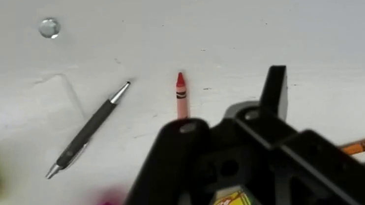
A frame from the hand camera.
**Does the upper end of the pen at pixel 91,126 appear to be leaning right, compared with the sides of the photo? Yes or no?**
yes

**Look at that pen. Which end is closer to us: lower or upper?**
upper

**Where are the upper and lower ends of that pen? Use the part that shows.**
129,81 and 49,179

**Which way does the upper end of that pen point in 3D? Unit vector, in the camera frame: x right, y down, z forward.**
x=0.55, y=-0.71, z=-0.44

